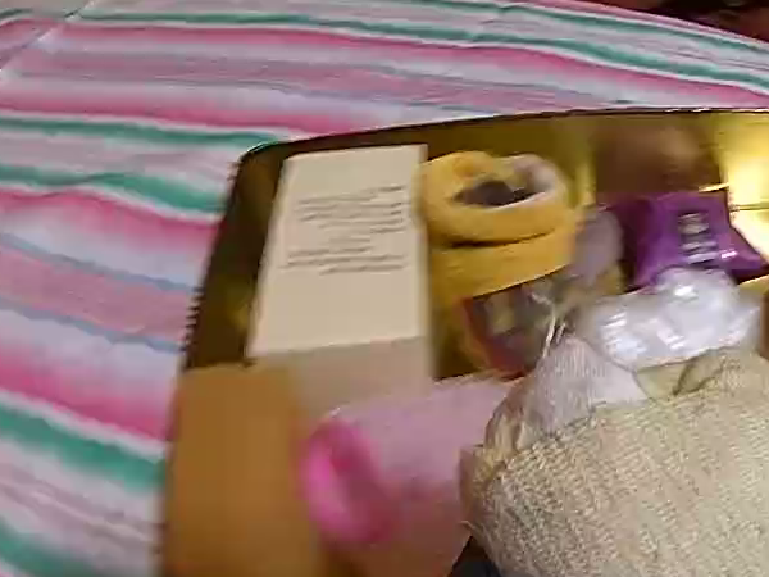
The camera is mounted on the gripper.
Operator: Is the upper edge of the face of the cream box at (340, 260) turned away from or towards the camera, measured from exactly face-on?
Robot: away from the camera
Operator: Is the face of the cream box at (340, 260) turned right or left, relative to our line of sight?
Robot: left
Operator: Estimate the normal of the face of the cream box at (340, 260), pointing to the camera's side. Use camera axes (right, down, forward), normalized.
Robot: (-0.10, -0.73, -0.68)
